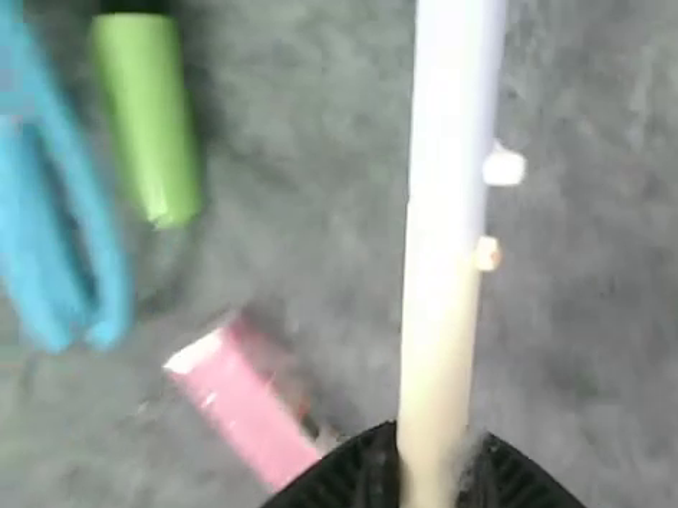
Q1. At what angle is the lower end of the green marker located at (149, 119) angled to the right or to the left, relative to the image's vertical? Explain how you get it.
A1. Ends: lower (171, 227); upper (127, 0)
Result: 11° to the right

